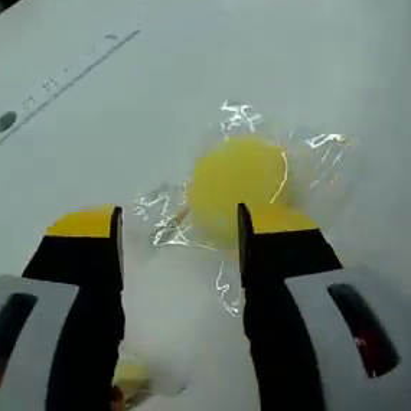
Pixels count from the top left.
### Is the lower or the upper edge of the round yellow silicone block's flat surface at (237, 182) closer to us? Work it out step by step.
Normal (right, down, forward): [-0.18, -0.39, -0.90]
Result: Lower.

